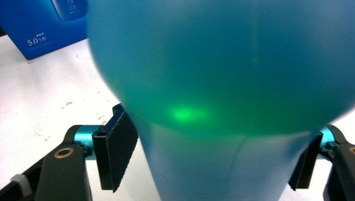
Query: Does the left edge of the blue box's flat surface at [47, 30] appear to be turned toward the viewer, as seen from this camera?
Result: Yes
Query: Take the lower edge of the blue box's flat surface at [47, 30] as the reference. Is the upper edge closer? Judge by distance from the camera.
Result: Yes
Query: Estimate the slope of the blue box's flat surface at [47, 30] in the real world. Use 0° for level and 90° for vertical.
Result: 87°
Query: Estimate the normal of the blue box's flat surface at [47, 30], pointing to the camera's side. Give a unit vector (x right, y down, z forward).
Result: [0.68, 0.42, -0.60]
